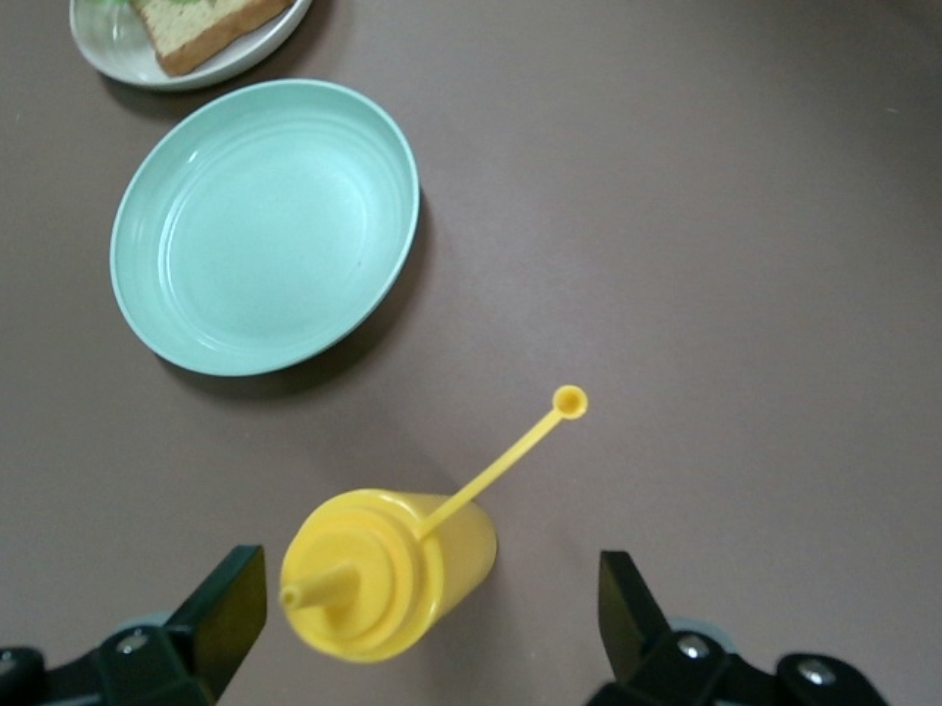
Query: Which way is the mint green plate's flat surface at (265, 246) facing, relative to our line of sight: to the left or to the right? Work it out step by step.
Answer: Normal (right, down, forward): x=-0.15, y=-0.29, z=-0.95
Result: left
